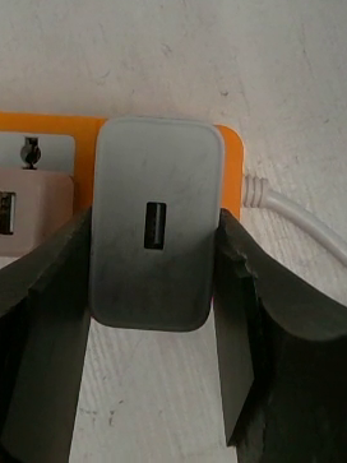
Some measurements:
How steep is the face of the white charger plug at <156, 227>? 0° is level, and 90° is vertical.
5 deg.
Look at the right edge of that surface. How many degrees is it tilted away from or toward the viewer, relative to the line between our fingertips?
Away from the viewer by 2 deg.
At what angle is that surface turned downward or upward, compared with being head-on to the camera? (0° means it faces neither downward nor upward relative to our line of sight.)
Downward by 10 deg.
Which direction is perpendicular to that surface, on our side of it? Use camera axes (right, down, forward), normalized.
x=0.03, y=0.17, z=-0.98
